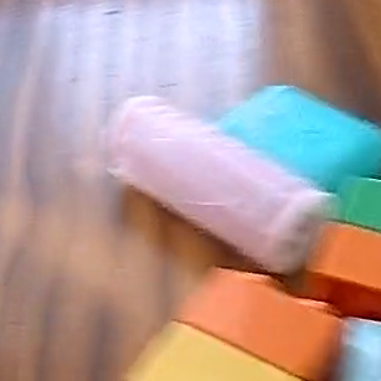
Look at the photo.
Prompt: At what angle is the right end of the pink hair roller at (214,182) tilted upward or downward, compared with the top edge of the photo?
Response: 32° down

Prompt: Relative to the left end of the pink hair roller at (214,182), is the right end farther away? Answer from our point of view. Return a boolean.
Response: false

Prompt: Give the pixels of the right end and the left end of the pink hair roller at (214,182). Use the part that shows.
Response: (314,247) and (112,119)

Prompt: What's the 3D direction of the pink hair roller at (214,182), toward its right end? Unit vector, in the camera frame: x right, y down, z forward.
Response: [0.71, 0.47, -0.53]

